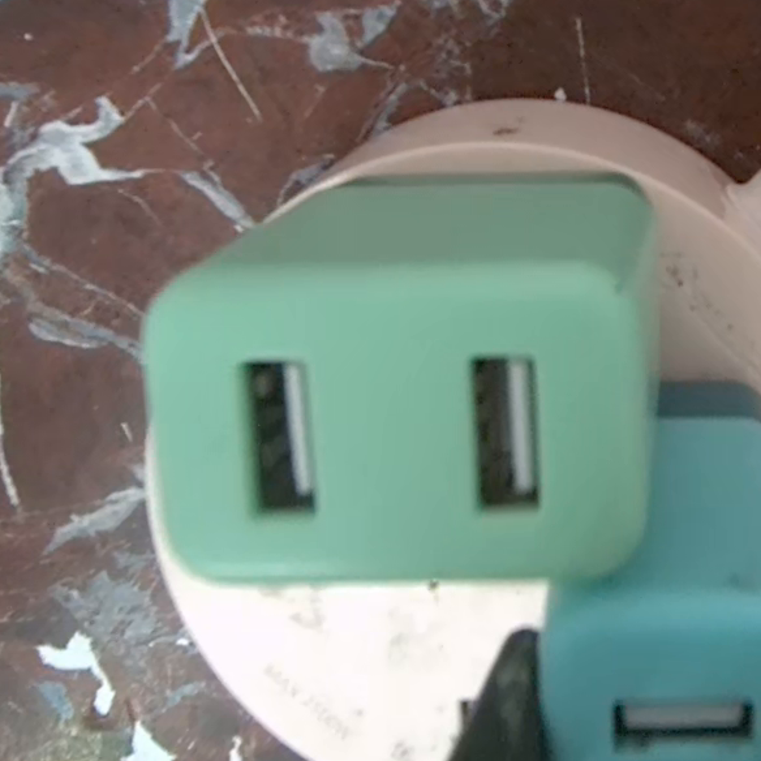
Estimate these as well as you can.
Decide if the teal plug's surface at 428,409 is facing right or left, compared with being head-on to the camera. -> left
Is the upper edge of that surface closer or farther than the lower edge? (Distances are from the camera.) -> closer
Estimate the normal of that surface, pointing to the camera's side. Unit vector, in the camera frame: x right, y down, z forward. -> x=-0.28, y=0.34, z=-0.90
